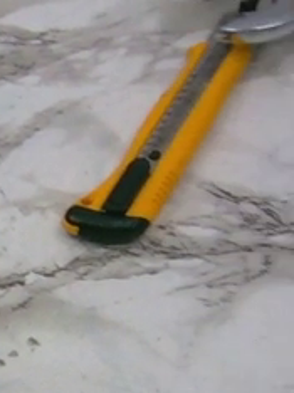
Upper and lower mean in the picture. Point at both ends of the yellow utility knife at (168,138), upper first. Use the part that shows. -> (258,3) and (98,247)
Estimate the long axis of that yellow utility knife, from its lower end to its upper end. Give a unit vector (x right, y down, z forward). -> [0.39, -0.73, 0.56]
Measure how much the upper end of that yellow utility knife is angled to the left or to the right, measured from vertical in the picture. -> 33° right
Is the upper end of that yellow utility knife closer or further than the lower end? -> Further
